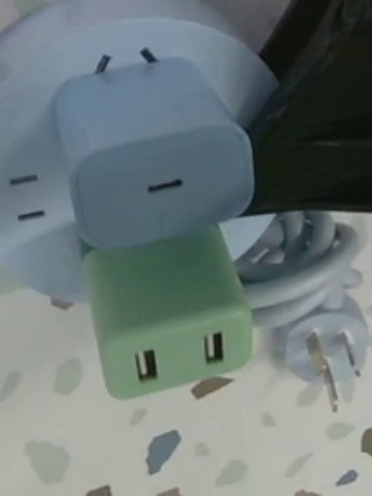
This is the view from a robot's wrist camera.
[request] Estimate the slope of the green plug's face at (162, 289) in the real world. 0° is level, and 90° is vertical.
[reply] 76°.
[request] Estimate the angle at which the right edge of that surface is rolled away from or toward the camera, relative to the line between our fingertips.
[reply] Toward by 7°.
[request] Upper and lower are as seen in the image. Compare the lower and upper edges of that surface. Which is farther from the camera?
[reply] Upper.
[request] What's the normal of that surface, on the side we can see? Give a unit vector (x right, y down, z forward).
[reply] (-0.13, -0.73, -0.67)
